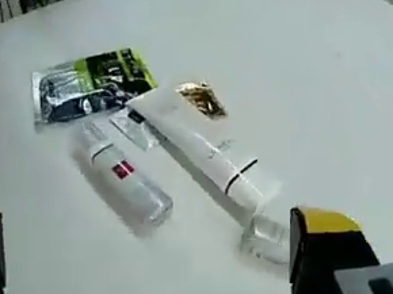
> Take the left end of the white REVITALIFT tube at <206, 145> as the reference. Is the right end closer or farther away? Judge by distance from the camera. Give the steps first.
Ends: right <269, 202>; left <142, 87>
Axis, left to right (right, down, forward): x=0.64, y=0.60, z=-0.48
Result: Closer
